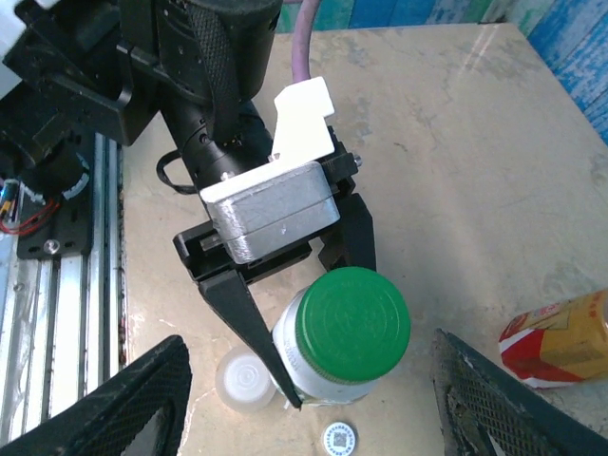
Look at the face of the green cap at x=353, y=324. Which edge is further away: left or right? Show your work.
Normal (right, down, forward): (0.11, -0.32, -0.94)
Result: the right edge
